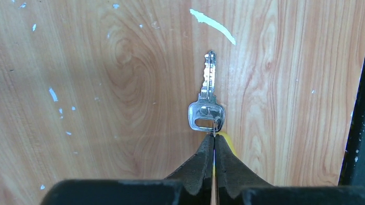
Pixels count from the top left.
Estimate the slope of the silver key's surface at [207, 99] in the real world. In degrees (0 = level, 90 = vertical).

3 degrees.

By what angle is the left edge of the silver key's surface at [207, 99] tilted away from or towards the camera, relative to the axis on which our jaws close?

Towards the camera by 10 degrees.

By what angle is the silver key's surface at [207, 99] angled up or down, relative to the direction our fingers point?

Up by 33 degrees.

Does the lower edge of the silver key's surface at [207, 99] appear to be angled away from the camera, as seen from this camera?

Yes.

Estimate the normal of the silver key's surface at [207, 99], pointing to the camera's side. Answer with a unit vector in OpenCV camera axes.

(0.04, 0.26, -0.96)

